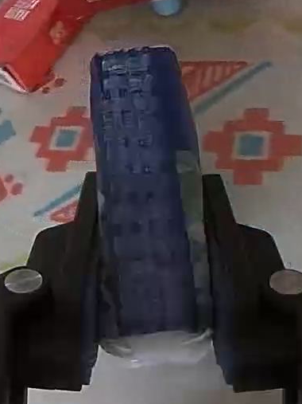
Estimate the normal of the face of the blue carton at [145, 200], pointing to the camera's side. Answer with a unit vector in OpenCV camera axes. x=-0.09, y=-0.42, z=-0.90
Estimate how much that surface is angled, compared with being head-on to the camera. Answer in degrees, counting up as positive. 25
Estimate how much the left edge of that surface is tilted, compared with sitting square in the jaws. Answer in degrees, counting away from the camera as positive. 6
